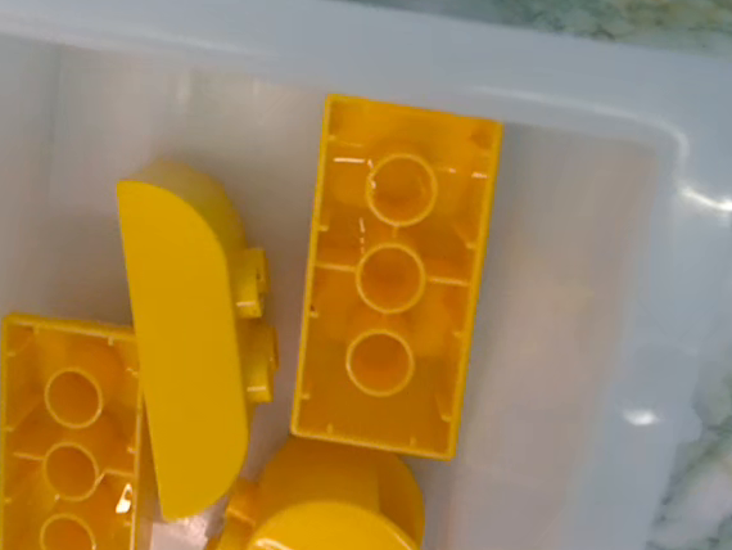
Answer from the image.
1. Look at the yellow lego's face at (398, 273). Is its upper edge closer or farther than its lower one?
closer
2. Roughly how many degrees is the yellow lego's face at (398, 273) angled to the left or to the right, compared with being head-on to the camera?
0 degrees
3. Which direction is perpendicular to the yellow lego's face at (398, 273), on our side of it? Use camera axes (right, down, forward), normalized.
x=-0.04, y=0.26, z=-0.96
